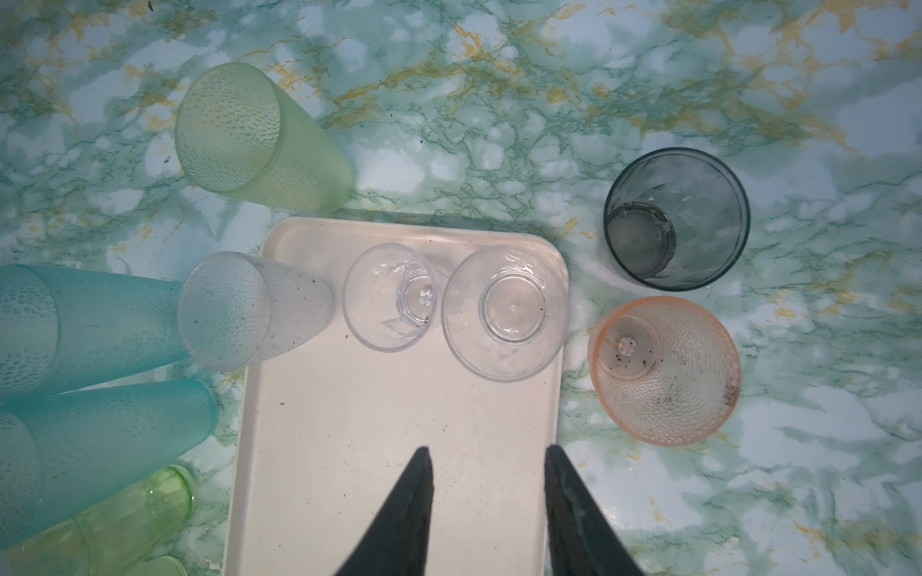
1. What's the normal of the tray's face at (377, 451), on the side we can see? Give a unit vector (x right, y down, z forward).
x=-0.23, y=-0.03, z=-0.97
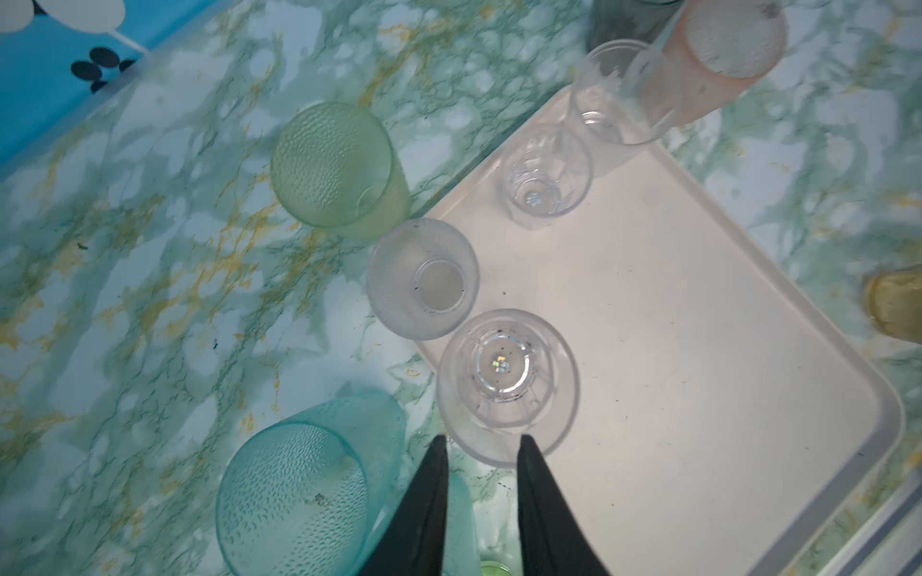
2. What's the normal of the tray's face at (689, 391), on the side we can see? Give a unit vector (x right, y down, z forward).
x=-0.08, y=-0.06, z=-0.99
